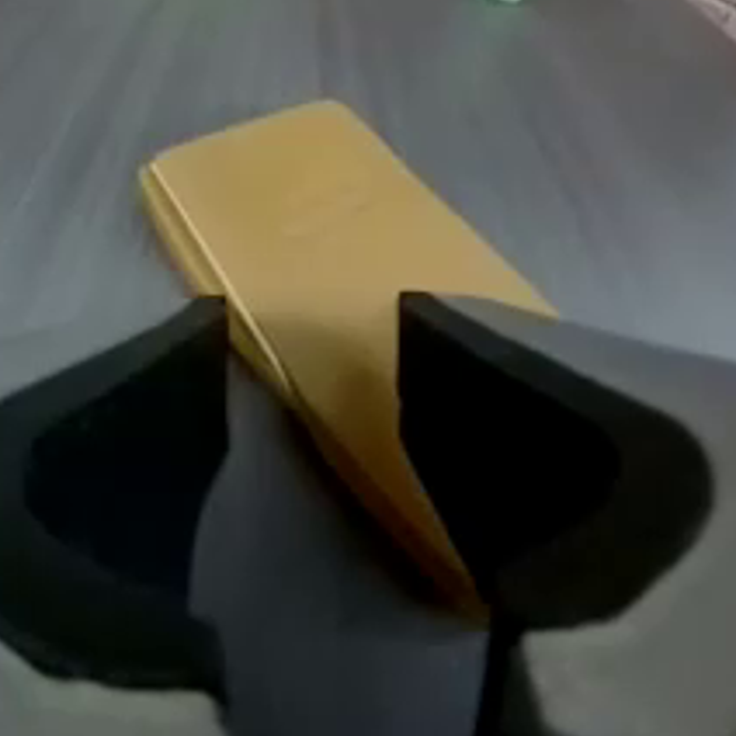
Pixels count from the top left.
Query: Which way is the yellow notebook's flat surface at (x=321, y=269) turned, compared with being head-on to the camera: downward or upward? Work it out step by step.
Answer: Normal (right, down, forward): [0.35, -0.35, -0.87]
Result: upward
